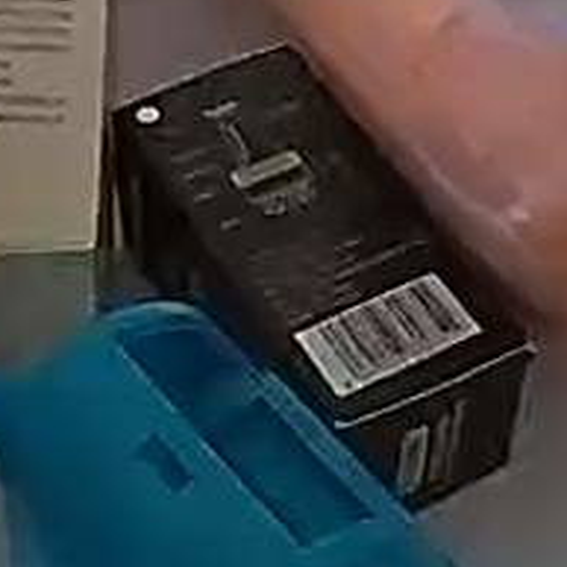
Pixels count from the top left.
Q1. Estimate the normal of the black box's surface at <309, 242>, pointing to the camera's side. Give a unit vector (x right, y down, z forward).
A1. [0.01, -0.63, -0.77]

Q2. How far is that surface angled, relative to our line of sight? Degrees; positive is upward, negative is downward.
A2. 41

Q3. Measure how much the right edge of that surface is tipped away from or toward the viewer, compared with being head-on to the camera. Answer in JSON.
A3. {"direction": "away", "degrees": 2}

